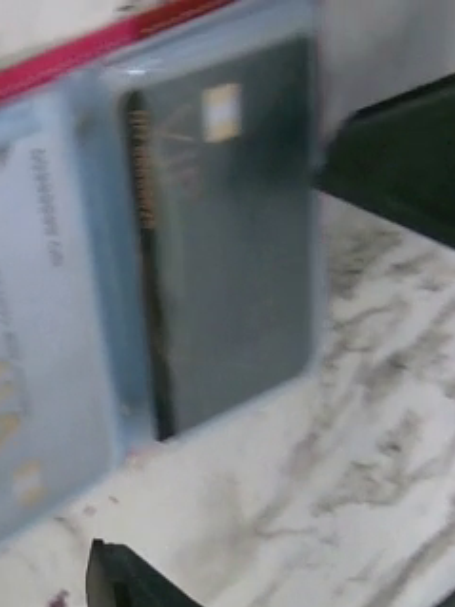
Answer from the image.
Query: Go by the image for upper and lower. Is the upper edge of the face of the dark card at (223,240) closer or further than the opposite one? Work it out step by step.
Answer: Normal (right, down, forward): [0.72, 0.21, -0.66]
Result: Closer.
